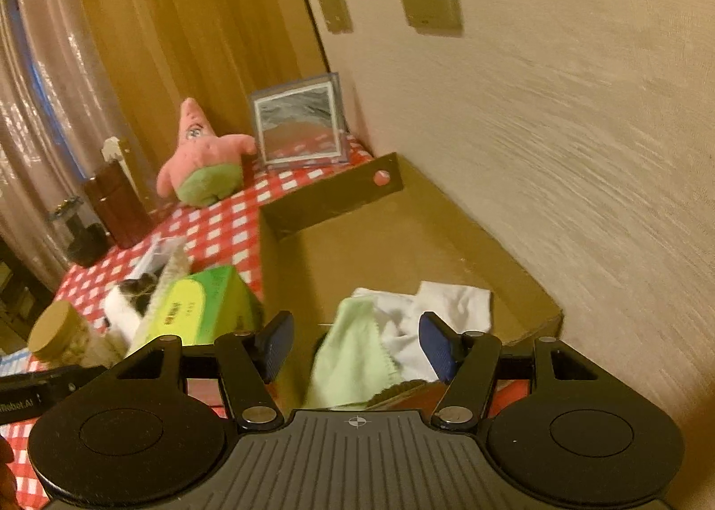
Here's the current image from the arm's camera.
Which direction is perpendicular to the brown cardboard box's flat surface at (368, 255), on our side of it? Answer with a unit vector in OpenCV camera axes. (-0.26, -0.72, -0.65)
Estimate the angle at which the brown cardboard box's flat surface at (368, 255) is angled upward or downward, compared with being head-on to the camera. Up by 47 deg
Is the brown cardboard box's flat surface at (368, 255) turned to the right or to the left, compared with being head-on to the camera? Left
